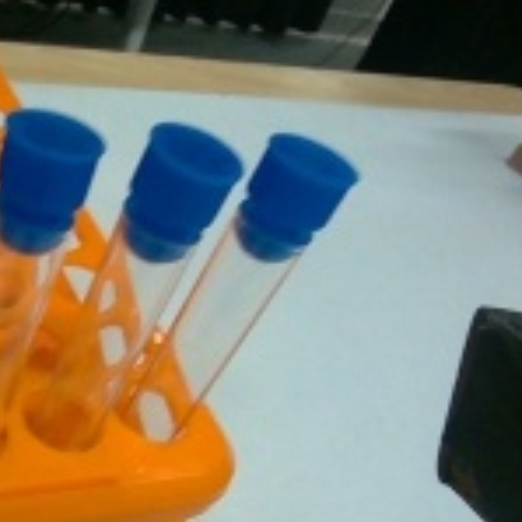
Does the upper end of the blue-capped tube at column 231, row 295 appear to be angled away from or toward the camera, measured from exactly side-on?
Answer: toward
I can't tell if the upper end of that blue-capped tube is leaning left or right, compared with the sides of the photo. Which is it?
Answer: right
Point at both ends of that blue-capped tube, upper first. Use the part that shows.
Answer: column 326, row 148 and column 141, row 433
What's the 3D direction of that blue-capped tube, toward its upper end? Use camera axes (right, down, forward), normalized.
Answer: [0.46, -0.74, -0.50]
